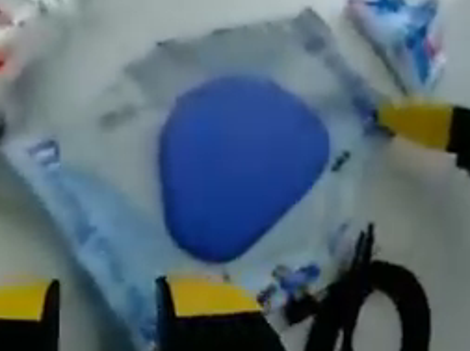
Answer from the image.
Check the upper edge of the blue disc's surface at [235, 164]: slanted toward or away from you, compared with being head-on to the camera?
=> Away from me
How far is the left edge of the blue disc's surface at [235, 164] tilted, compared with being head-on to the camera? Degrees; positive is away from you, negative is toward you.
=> -34
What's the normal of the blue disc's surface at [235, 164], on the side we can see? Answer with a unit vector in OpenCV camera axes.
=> (0.54, -0.28, -0.79)
